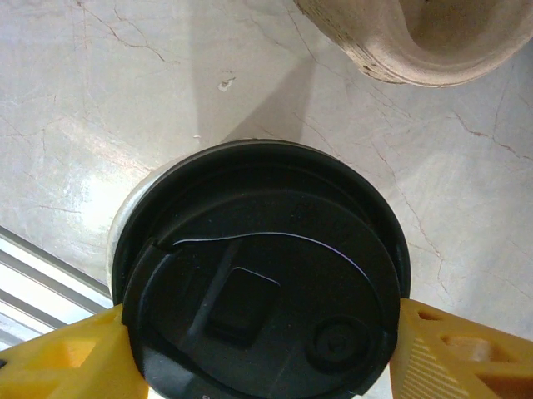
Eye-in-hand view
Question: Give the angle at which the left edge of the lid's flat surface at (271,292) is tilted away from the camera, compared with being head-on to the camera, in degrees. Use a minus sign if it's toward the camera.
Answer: -6

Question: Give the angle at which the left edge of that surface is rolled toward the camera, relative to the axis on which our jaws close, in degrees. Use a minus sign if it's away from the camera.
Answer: 4

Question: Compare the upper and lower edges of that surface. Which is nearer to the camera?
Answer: Upper

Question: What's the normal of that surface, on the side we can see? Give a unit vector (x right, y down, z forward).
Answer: (0.07, 0.23, -0.97)

